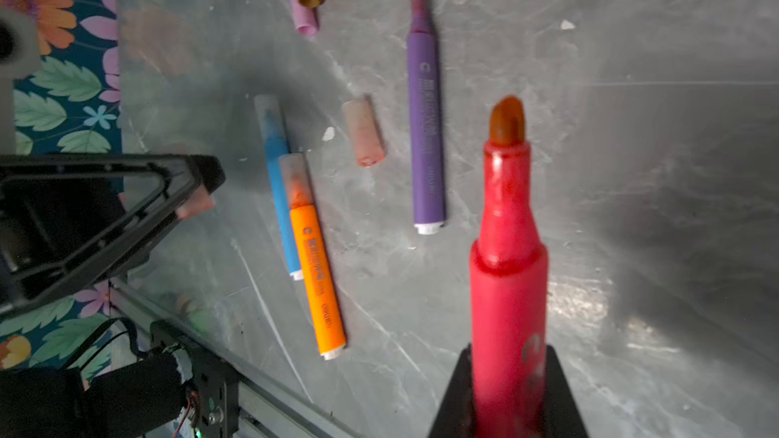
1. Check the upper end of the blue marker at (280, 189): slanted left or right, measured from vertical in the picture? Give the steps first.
Ends: upper (266, 94); lower (294, 281)
Result: Left.
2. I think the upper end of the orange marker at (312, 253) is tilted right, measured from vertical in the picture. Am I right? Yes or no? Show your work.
Ends: upper (290, 154); lower (335, 357)
Result: No.
